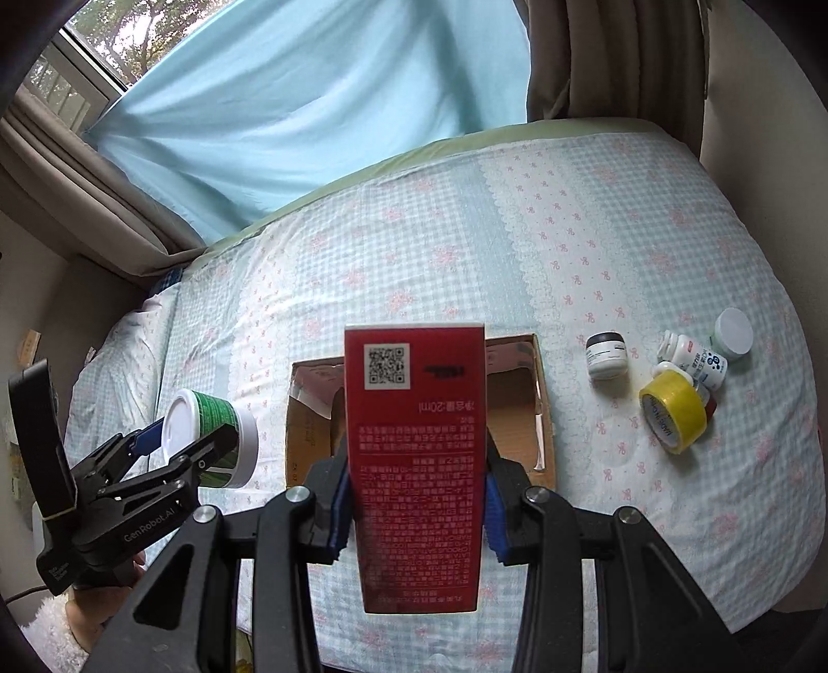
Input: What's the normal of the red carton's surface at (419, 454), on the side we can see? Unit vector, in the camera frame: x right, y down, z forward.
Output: x=-0.04, y=-0.12, z=-0.99
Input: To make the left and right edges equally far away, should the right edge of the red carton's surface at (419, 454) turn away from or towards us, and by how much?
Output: Turn it 2° away from us.
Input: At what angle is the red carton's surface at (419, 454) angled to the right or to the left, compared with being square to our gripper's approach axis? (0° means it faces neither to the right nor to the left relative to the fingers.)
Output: 3° left.
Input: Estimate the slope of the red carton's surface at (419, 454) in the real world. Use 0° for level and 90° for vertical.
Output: 23°.
